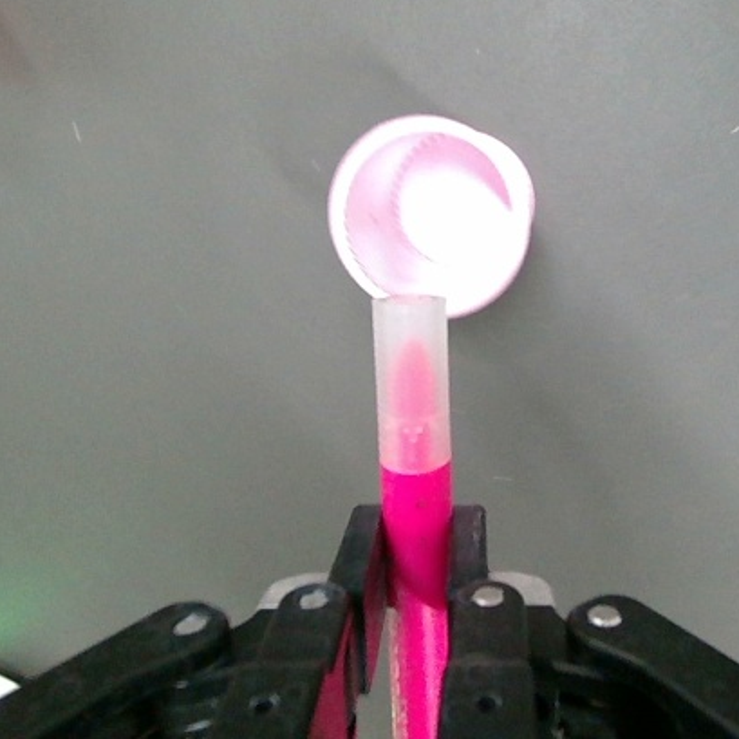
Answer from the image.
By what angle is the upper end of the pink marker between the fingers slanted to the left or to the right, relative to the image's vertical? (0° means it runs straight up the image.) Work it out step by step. Ends: upper (412, 296); lower (422, 738)
Result: 1 degree left.
